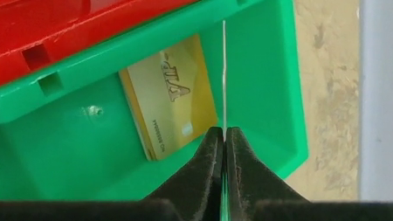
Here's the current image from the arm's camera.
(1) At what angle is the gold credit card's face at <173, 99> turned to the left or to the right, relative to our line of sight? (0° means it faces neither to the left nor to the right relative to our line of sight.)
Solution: to the right by 35 deg
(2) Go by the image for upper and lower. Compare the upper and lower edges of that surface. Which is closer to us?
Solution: the upper edge
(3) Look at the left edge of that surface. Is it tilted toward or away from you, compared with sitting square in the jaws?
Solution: toward me
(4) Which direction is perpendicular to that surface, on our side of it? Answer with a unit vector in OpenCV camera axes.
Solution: (0.60, 0.28, -0.74)
